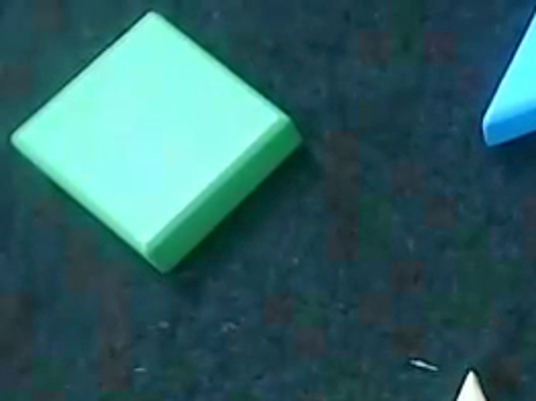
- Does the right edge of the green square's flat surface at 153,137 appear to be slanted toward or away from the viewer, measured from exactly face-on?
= Toward
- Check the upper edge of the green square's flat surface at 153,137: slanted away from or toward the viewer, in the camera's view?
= Away
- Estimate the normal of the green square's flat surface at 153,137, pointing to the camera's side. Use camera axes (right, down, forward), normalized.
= x=-0.32, y=-0.46, z=-0.83
